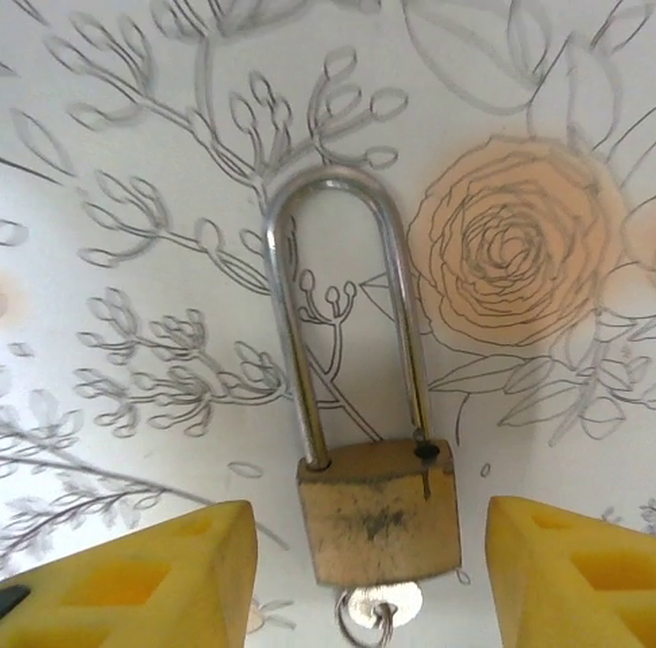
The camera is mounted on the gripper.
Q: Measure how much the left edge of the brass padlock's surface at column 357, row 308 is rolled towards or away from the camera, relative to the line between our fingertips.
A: 3 deg towards
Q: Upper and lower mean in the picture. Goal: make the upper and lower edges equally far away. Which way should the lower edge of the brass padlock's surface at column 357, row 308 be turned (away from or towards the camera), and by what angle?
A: turn it 18 deg towards the camera
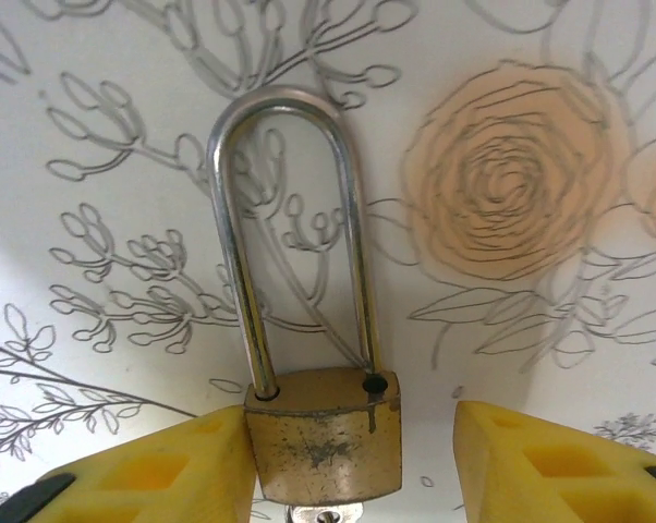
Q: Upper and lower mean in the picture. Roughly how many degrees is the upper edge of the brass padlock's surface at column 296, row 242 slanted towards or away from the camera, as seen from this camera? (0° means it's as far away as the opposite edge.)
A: 24 deg towards
